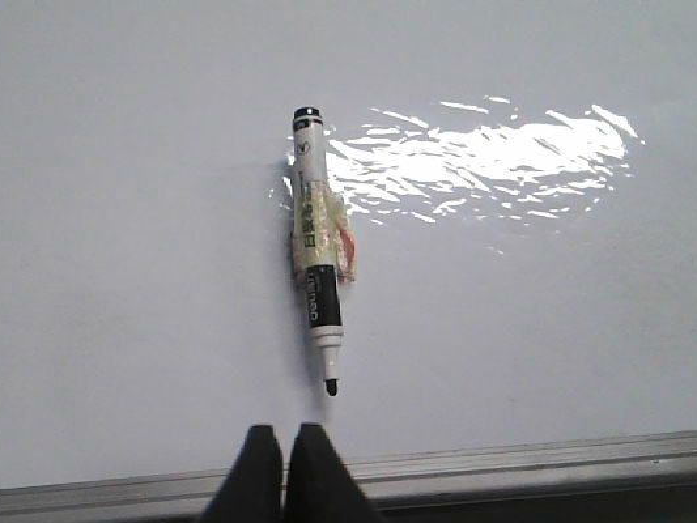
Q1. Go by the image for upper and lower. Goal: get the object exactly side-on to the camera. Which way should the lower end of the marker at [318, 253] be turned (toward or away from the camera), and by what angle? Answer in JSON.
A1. {"turn": "away", "degrees": 19}

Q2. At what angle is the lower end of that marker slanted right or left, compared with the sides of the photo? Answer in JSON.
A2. {"direction": "right", "degrees": 6}

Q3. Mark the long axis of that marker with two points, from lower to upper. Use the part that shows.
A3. [333, 395] and [303, 107]

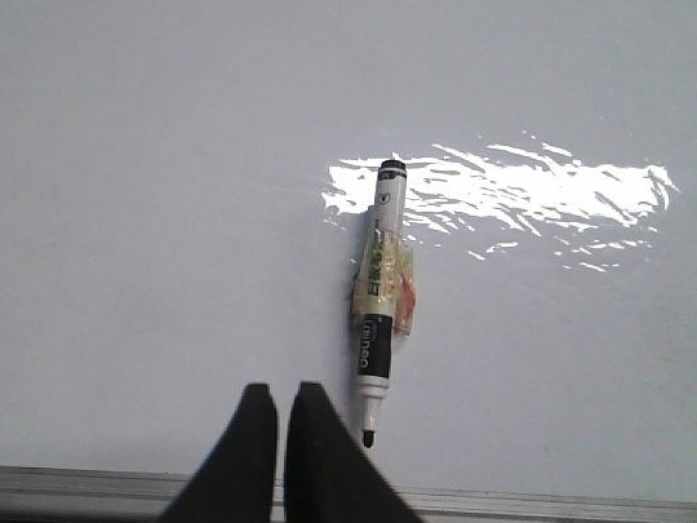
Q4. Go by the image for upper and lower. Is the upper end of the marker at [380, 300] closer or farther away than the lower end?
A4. Farther away

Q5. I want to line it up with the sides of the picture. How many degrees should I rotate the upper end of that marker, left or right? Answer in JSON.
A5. {"turn": "left", "degrees": 4}

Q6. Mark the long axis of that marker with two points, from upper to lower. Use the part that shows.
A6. [391, 159] and [369, 447]

